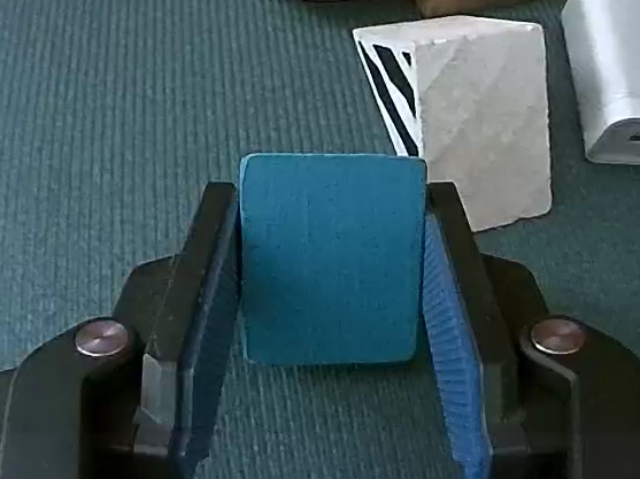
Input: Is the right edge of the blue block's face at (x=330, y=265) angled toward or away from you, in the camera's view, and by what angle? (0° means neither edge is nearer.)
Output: away by 3°
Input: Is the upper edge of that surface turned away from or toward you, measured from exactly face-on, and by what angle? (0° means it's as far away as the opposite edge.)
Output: toward by 23°
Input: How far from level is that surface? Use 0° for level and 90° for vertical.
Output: 45°
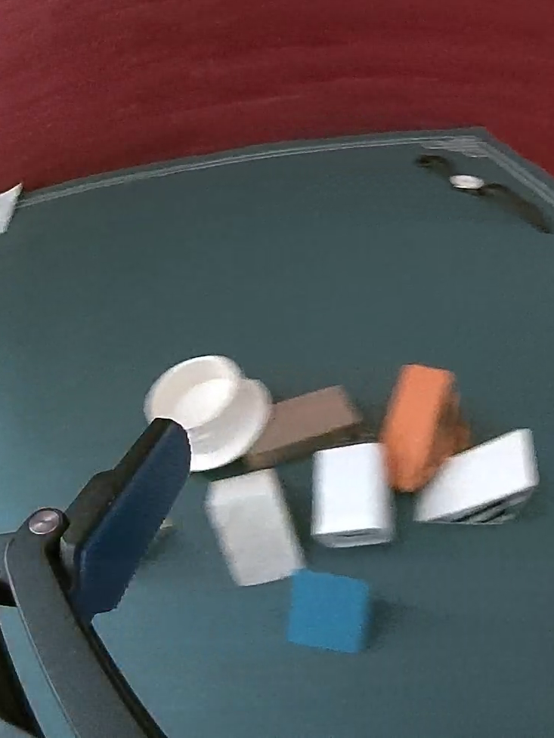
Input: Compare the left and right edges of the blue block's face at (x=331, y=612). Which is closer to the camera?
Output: right
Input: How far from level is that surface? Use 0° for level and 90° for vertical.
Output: 44°
